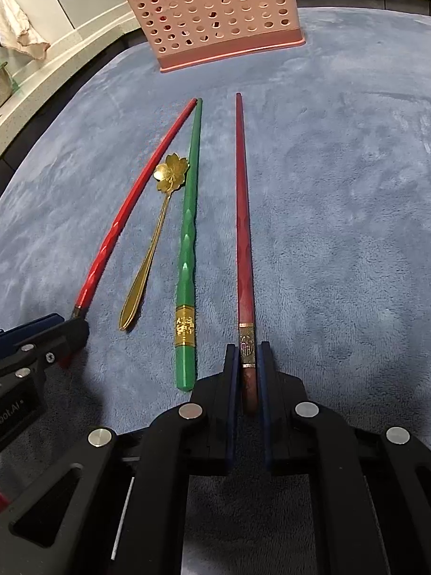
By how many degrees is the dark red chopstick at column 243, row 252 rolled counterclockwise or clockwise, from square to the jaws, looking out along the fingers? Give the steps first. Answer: Ends: upper column 238, row 93; lower column 250, row 412
Axis, lower to upper (right, down, forward): [0.01, -0.90, 0.43]
Fingers: [0.11, -0.27, 0.96]
Result: CCW by 3 deg
